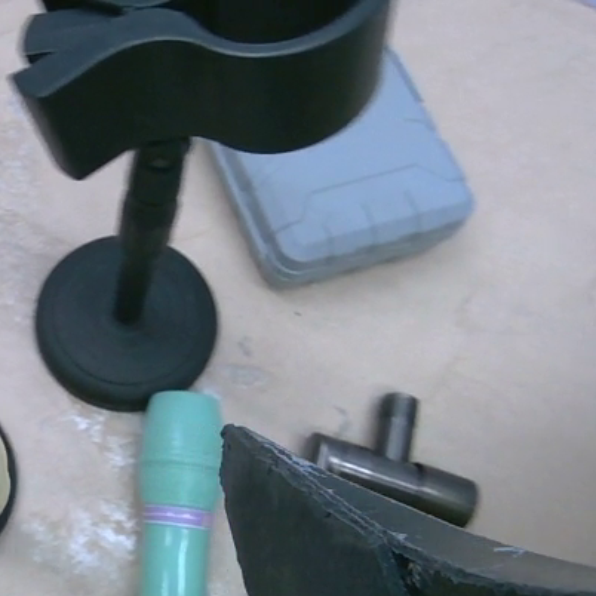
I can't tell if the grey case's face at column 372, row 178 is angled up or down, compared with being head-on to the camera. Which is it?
Up.
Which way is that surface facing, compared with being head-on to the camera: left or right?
Right.
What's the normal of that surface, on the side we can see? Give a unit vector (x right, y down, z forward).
x=0.30, y=-0.38, z=-0.88
